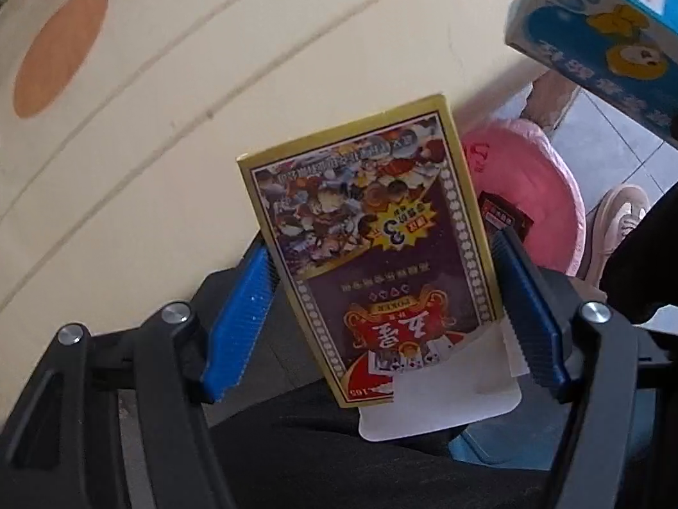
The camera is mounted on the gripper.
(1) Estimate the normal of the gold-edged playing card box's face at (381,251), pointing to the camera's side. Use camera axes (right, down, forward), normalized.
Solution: [-0.16, 0.34, -0.93]
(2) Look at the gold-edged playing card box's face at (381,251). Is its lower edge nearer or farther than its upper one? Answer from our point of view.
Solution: farther
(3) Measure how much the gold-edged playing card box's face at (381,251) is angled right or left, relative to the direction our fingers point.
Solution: 3° left
